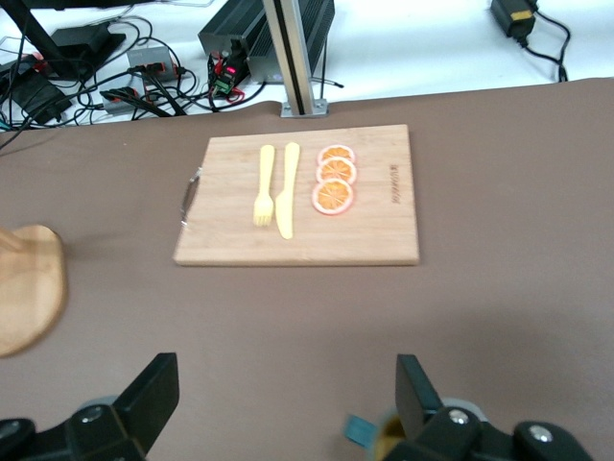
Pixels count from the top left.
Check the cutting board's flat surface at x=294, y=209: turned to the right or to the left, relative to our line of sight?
left

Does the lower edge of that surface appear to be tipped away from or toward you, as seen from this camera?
toward

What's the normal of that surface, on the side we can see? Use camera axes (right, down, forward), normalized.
(-0.17, -0.52, -0.84)

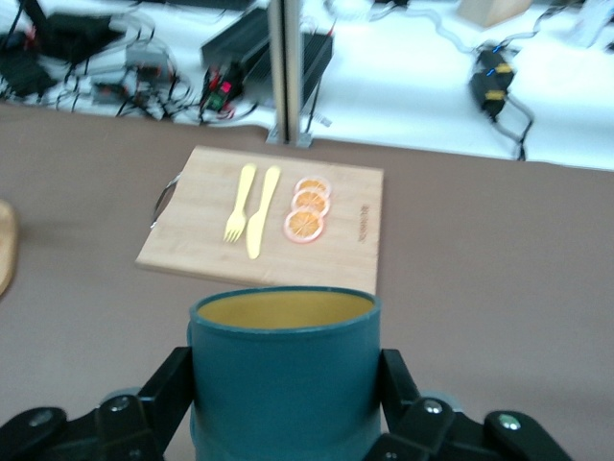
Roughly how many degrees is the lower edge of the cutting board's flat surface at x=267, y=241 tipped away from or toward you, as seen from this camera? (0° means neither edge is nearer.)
toward by 35°

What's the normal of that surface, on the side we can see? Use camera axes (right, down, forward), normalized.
(0.01, -0.59, -0.80)

